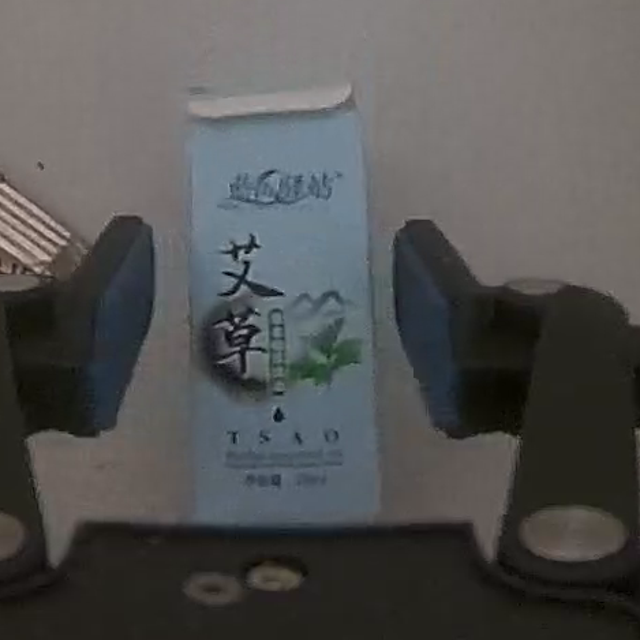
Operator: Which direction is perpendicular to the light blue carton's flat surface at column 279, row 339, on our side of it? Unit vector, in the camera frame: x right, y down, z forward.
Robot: x=-0.08, y=-0.08, z=-0.99
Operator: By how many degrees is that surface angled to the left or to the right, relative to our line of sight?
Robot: 7 degrees left
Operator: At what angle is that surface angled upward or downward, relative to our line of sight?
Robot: 4 degrees up
